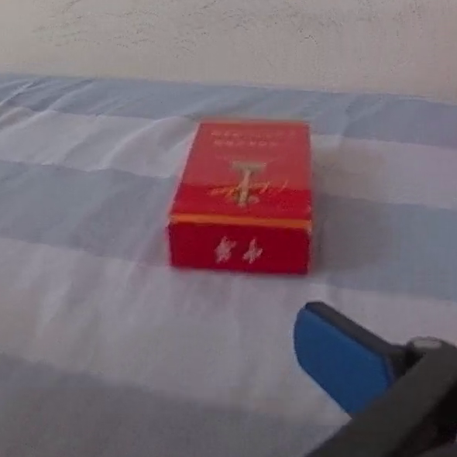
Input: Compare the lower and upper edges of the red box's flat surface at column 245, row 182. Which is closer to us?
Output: the lower edge
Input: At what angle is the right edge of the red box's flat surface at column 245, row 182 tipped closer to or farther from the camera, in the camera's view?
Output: 1 deg closer to the camera
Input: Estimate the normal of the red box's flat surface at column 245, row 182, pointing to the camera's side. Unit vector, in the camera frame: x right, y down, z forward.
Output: (-0.02, -0.79, -0.61)
